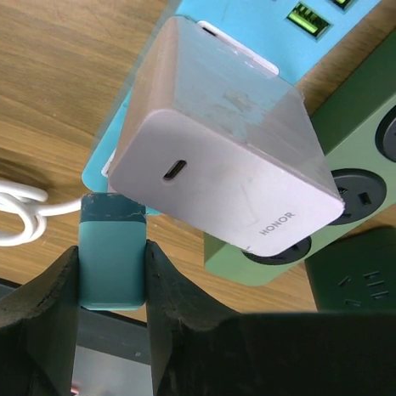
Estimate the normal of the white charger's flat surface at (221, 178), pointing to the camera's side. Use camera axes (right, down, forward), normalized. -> x=-0.03, y=0.64, z=-0.76
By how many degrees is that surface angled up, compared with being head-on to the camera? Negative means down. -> -37
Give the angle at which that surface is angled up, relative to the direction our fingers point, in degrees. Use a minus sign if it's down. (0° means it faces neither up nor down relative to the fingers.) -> 8
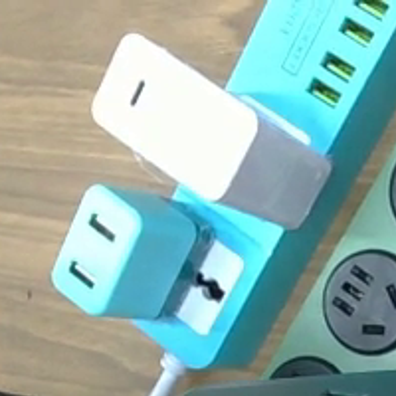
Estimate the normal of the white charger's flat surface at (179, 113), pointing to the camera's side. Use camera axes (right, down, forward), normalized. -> x=-0.55, y=-0.15, z=-0.83
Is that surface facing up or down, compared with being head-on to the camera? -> up
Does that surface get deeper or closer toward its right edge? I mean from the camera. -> closer
